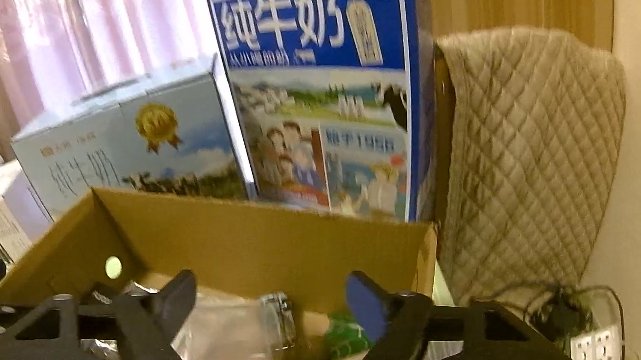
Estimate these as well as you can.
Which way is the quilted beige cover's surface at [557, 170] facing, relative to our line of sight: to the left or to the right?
Right.
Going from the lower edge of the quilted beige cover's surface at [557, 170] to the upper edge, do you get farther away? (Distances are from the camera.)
No.
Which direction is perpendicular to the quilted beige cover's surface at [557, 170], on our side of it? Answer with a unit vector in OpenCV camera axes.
x=0.12, y=0.41, z=-0.91
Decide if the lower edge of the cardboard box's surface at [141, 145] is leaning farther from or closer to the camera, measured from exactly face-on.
Farther.
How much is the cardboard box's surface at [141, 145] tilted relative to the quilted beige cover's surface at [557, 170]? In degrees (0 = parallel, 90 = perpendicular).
10 degrees.
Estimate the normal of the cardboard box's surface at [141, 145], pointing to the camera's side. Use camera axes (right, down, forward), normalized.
x=0.22, y=0.53, z=-0.82
